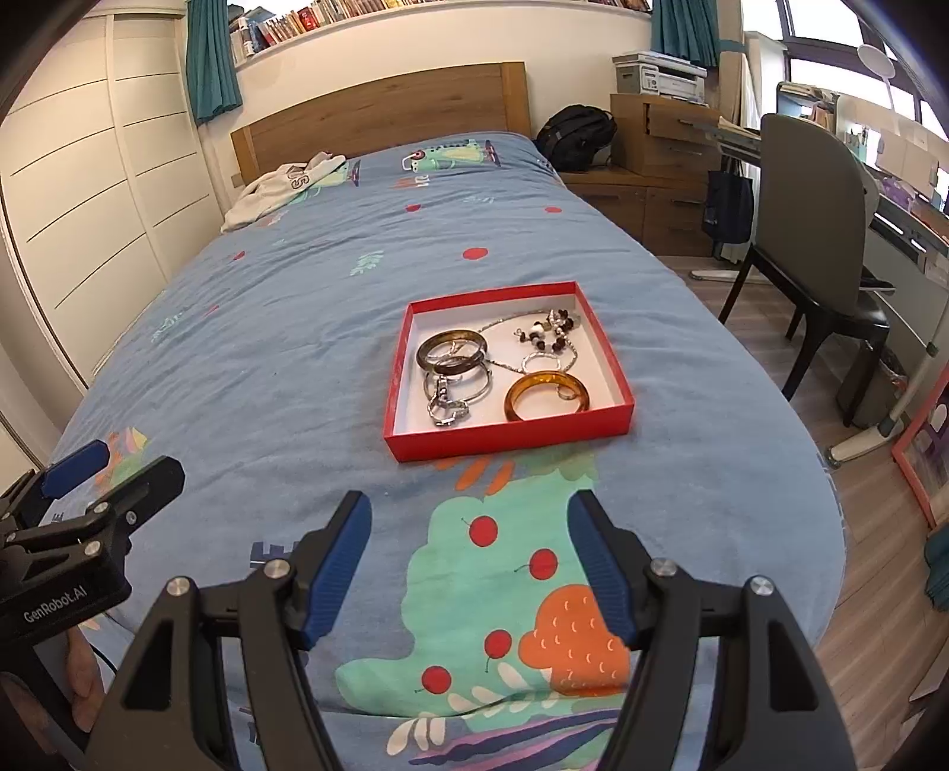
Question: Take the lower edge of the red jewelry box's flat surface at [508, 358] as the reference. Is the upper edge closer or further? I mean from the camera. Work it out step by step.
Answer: Normal (right, down, forward): [-0.14, -0.71, -0.69]
Result: further

